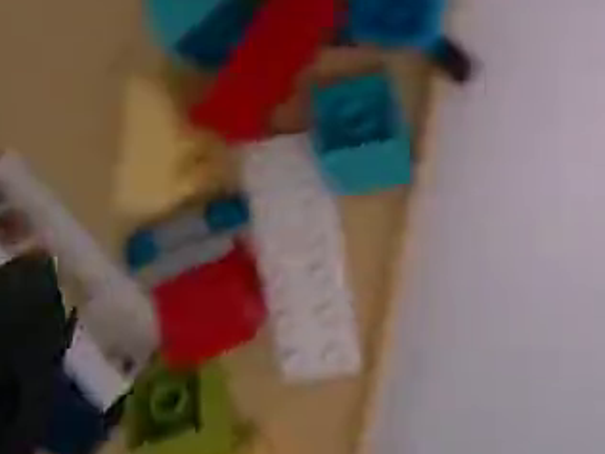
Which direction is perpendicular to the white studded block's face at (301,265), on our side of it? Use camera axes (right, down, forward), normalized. [-0.11, 0.33, -0.94]
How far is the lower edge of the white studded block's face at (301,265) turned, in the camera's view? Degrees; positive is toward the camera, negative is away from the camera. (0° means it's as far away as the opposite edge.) -22
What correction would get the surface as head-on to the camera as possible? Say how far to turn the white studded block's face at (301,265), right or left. Turn it 7° right
